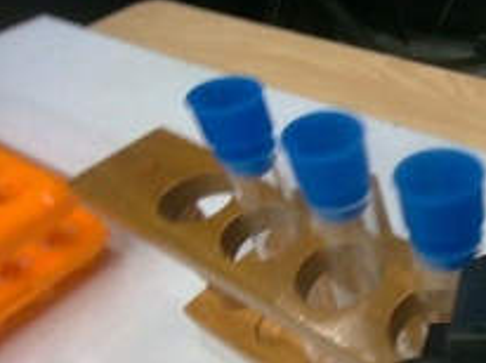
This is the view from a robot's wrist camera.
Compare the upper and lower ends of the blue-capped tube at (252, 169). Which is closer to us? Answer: upper
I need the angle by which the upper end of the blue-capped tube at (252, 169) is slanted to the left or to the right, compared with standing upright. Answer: right by 6°
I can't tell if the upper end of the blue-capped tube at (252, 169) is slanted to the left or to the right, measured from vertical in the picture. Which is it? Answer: left
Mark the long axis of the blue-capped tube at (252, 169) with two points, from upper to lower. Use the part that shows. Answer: (216, 78) and (285, 252)
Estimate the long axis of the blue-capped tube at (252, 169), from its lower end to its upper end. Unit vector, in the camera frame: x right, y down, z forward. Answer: [-0.28, -0.78, -0.57]
